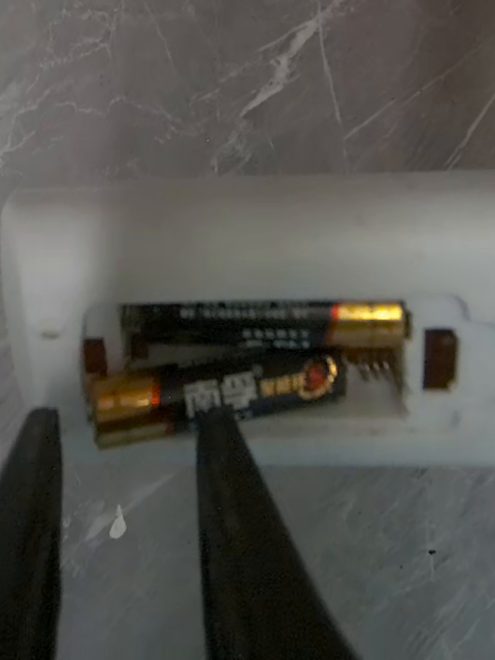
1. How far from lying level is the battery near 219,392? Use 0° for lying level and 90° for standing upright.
18°
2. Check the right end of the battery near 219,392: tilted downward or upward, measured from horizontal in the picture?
upward
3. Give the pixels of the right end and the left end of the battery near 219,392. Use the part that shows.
347,367 and 92,416
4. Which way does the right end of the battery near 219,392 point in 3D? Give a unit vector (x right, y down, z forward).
[0.98, -0.20, 0.05]
